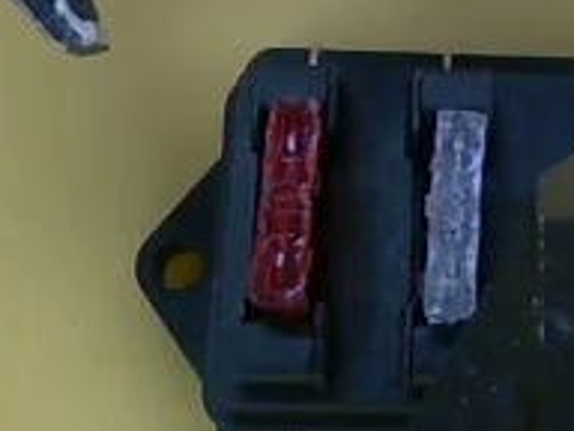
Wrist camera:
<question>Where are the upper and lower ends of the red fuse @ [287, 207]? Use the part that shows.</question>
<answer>[297, 98] and [277, 317]</answer>
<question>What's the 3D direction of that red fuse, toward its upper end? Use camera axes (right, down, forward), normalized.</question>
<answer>[0.08, -0.96, 0.26]</answer>
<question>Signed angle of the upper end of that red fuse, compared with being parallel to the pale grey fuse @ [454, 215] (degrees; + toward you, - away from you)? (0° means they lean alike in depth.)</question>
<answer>-1</answer>
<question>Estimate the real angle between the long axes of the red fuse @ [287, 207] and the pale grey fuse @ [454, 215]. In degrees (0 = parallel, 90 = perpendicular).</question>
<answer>1 deg</answer>
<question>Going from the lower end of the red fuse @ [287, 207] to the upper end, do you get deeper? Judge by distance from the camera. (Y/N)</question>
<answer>Y</answer>
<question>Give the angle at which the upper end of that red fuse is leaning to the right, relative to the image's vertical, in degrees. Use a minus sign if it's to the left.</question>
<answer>5</answer>
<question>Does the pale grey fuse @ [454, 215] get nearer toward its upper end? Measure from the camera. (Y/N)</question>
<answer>N</answer>
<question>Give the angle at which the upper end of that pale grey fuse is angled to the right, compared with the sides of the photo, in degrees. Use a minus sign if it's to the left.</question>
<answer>3</answer>
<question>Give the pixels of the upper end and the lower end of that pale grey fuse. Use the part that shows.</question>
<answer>[460, 110] and [449, 322]</answer>
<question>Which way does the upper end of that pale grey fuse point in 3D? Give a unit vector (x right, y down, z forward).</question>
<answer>[0.09, -0.96, 0.25]</answer>
